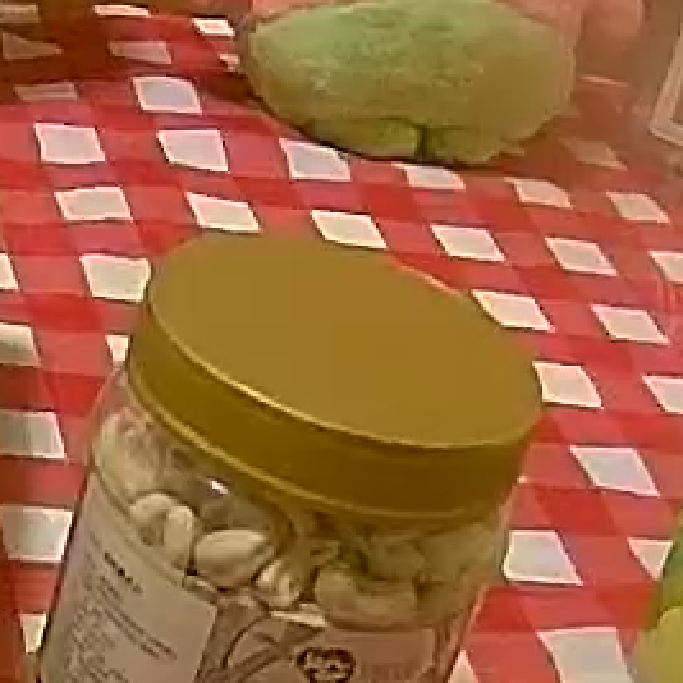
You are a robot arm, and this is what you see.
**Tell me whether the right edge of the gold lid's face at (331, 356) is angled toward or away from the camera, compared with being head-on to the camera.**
Away.

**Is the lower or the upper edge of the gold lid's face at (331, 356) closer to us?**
Lower.

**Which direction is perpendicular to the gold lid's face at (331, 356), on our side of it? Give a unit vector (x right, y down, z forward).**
[0.28, -0.85, -0.46]

